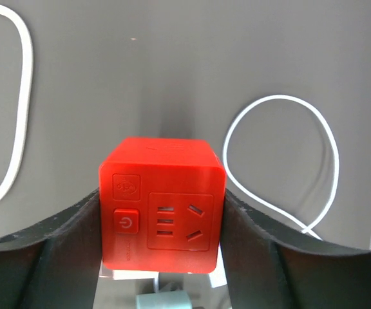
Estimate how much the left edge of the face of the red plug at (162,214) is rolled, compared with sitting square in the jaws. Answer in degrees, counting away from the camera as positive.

0

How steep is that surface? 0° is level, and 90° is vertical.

6°

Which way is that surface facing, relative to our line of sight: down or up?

down

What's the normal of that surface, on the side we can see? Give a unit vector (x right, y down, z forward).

[0.07, 0.18, -0.98]

